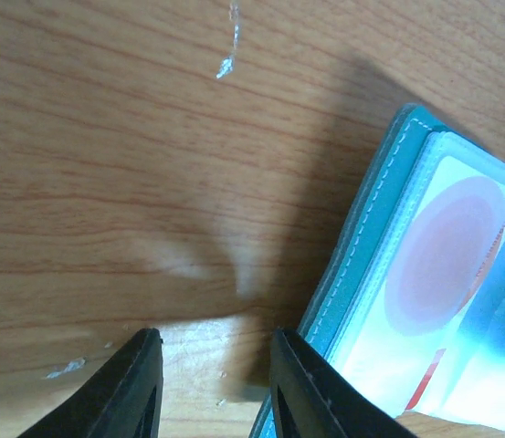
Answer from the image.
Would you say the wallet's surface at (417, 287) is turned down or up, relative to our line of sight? Down.
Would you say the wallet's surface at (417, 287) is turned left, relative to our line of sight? No.
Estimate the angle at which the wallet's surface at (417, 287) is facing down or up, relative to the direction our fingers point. 4° up.
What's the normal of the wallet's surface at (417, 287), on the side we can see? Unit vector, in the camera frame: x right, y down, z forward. [0.51, 0.32, -0.80]
